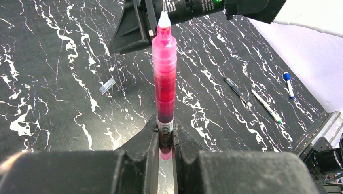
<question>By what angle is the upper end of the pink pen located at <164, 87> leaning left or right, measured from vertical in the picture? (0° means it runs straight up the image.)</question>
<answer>left by 1°</answer>
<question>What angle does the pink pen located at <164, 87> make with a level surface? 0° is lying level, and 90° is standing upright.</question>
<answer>65°</answer>
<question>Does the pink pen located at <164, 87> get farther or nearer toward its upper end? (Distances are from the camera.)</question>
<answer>nearer</answer>
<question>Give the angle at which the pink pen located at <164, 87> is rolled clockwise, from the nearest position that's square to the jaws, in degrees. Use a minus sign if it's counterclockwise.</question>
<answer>0</answer>
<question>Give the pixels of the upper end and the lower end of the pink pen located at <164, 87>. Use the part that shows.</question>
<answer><163, 11> and <166, 159></answer>
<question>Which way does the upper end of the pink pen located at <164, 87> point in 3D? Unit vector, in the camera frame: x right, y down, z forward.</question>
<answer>[0.02, -0.69, -0.72]</answer>
